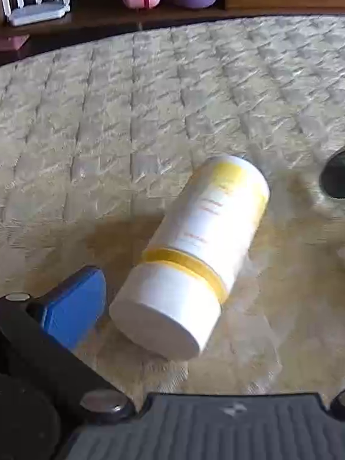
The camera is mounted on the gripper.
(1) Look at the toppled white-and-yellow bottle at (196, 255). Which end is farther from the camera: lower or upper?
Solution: Upper.
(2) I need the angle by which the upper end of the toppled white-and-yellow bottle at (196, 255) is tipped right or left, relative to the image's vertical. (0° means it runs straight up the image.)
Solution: 26° right.
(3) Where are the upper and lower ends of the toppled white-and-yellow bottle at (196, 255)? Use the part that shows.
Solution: (243, 158) and (148, 350)
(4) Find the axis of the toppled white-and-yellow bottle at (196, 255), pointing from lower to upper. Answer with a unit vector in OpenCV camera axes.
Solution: x=0.41, y=-0.72, z=0.56
